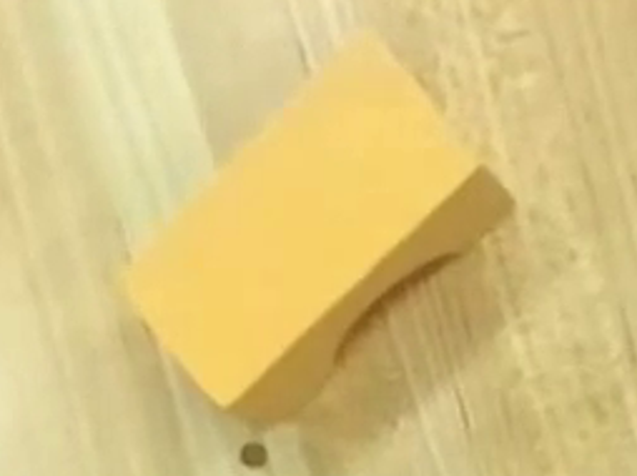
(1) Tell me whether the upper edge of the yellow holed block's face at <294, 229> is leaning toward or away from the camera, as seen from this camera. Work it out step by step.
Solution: Normal (right, down, forward): x=-0.32, y=-0.16, z=-0.94
Result: Away from the camera.
